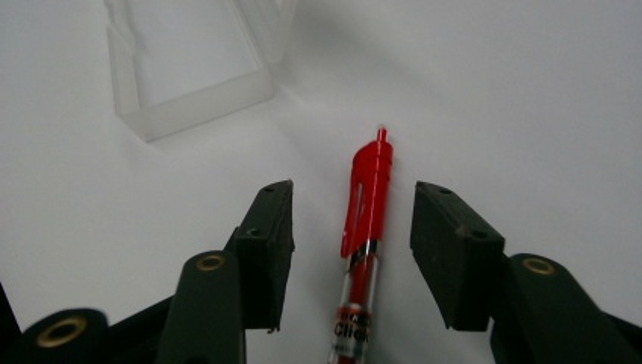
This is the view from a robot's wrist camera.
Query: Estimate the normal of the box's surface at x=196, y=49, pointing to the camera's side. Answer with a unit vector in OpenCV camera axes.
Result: [-0.08, -0.49, -0.87]
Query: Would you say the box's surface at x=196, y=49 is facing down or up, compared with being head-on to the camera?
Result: up
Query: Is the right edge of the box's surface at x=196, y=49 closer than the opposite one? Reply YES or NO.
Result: YES
